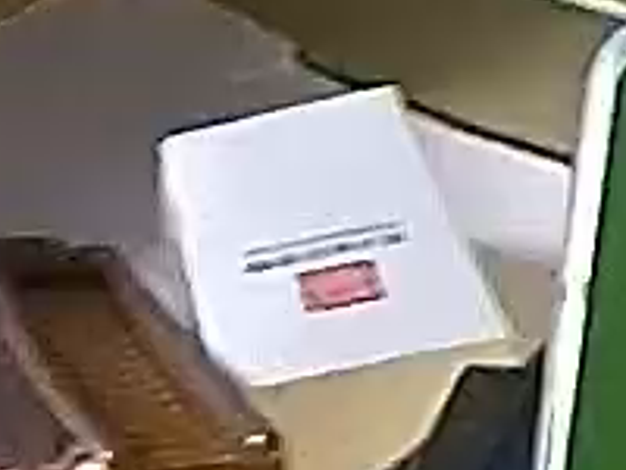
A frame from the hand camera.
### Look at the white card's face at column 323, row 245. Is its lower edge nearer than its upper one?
yes

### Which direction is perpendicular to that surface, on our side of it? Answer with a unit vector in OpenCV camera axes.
(-0.12, -0.84, -0.52)

